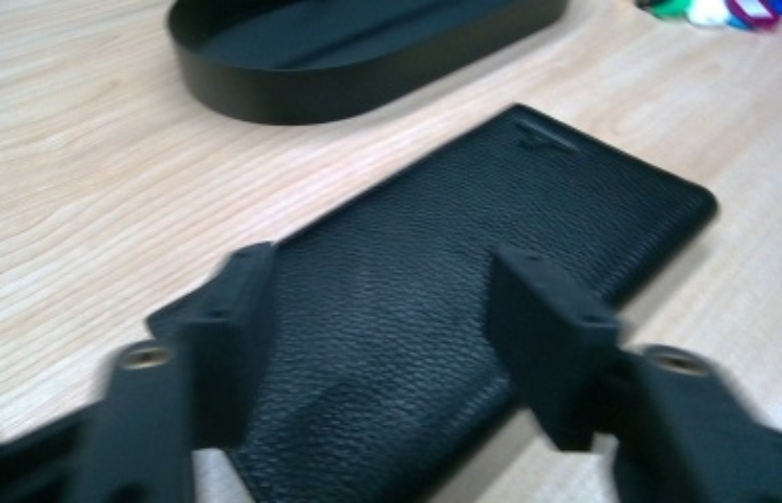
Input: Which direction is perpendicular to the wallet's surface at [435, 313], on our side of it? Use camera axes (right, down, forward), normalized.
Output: x=0.05, y=-0.64, z=-0.77
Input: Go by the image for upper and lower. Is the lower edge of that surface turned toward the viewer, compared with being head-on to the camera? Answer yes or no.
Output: yes
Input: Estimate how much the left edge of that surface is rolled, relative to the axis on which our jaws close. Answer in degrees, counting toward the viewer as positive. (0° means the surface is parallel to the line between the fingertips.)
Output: -3
